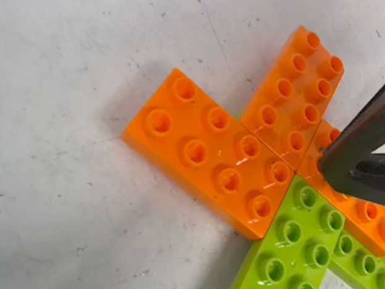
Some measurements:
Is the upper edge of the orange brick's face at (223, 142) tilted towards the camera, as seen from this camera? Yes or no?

No.

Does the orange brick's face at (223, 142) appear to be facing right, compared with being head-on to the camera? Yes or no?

Yes.

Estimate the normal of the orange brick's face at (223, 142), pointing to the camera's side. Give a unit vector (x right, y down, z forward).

x=0.32, y=-0.17, z=-0.93

